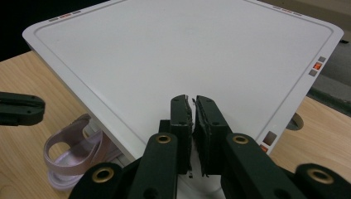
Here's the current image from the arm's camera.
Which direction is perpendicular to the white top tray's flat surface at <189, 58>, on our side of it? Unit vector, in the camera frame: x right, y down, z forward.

(0.02, -0.67, -0.74)

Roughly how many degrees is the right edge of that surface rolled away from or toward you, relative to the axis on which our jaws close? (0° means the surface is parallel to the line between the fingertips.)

away by 1°

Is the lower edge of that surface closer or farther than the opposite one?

closer

